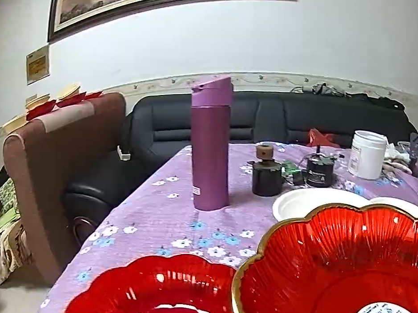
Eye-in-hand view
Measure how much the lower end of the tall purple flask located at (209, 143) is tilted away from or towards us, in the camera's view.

Away from us by 8 deg

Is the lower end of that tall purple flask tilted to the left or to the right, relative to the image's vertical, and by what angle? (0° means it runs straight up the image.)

To the right by 2 deg

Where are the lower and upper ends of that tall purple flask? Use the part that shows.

(213, 210) and (209, 76)

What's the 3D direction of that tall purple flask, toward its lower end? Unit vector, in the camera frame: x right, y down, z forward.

x=0.06, y=0.98, z=0.17

